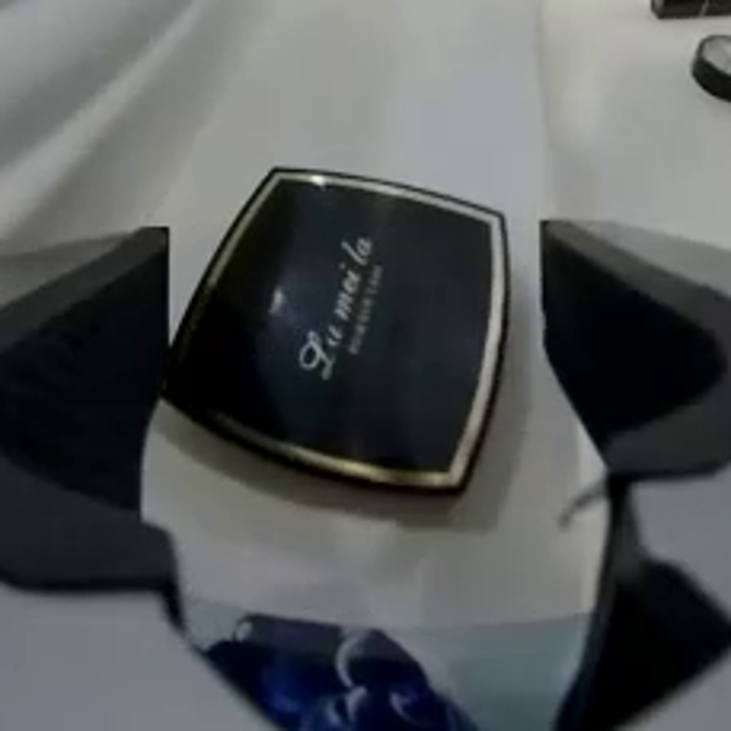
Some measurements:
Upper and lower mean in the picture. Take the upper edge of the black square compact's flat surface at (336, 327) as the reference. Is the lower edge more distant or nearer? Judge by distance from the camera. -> Nearer
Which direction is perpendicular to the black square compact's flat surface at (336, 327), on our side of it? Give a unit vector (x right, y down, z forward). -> [-0.08, -0.24, -0.97]
